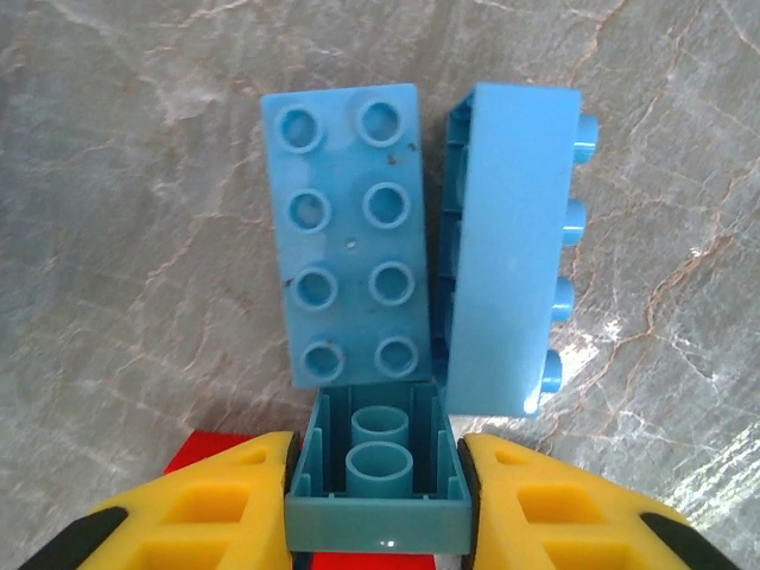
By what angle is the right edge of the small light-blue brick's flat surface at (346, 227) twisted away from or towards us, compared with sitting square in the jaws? 0 degrees.
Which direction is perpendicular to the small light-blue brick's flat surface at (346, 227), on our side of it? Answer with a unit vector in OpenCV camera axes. (-0.01, 0.20, -0.98)
